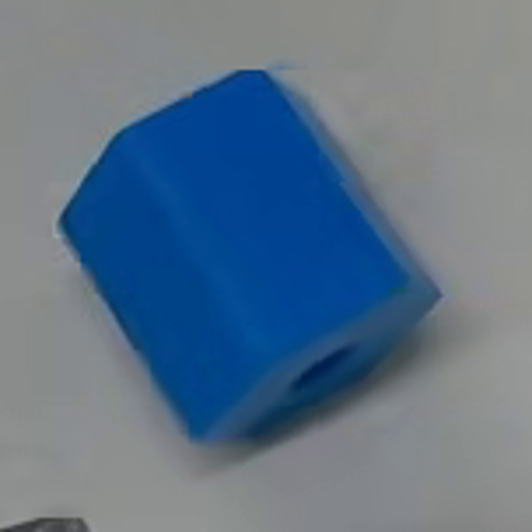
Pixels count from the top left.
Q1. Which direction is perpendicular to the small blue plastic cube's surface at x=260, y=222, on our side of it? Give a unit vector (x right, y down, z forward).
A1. x=0.09, y=-0.38, z=-0.92

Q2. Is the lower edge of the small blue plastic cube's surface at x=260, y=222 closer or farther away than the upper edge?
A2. closer

